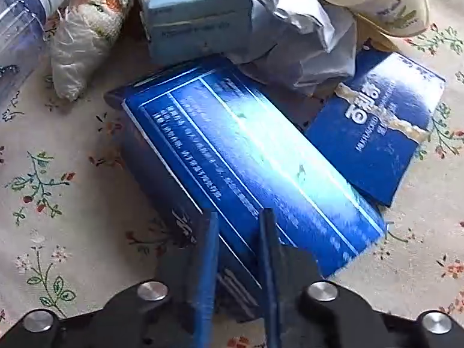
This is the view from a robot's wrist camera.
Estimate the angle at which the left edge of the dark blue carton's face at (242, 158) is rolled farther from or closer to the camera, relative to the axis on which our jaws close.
7 degrees closer
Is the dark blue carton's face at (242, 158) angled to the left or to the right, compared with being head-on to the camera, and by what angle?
8 degrees right
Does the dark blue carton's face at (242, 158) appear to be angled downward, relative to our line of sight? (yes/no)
no
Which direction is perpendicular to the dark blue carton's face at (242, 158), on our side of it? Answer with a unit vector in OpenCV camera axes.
(0.10, -0.44, -0.89)
